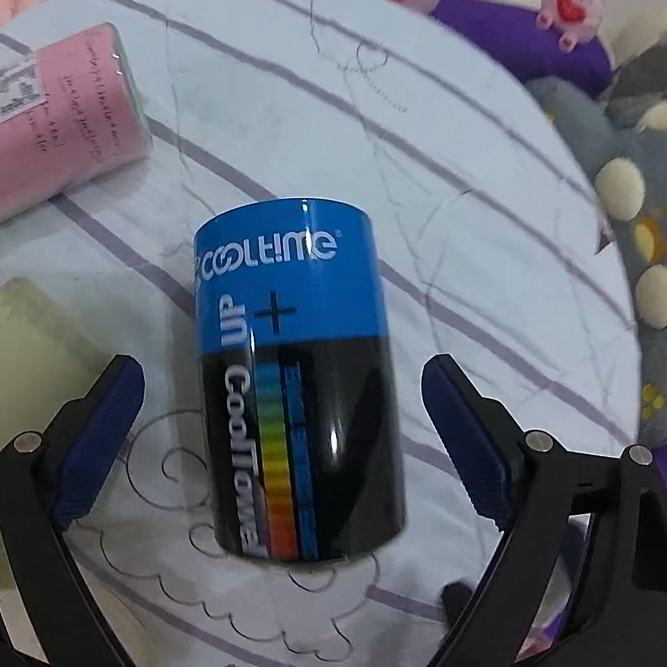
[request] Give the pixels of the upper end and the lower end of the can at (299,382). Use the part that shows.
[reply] (283,199) and (312,562)
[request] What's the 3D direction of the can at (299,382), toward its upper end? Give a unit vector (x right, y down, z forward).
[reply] (-0.10, -0.99, 0.11)
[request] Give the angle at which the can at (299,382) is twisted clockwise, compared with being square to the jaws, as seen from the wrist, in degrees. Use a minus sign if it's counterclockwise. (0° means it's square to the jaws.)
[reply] -5
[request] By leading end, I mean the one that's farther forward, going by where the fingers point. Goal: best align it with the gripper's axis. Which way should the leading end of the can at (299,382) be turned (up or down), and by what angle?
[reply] Turn it 56° down
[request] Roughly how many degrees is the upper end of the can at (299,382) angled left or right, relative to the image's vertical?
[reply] 4° left
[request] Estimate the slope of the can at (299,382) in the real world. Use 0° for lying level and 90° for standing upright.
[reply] 1°
